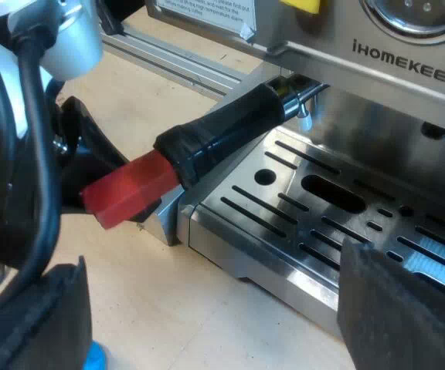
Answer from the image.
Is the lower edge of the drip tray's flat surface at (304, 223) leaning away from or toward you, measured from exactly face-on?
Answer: toward
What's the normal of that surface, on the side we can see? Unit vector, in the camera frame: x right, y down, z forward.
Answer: x=-0.13, y=-0.62, z=-0.78
